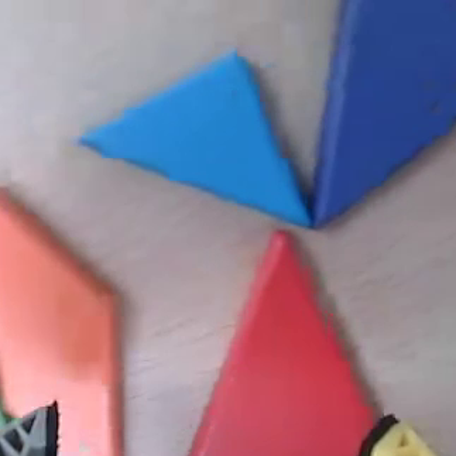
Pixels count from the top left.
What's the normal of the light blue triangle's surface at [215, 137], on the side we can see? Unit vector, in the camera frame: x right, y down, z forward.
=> x=0.06, y=0.17, z=-0.98
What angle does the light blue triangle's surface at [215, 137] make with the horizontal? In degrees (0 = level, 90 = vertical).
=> 3 deg
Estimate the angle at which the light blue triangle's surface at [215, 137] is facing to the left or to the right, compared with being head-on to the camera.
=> 2 deg right
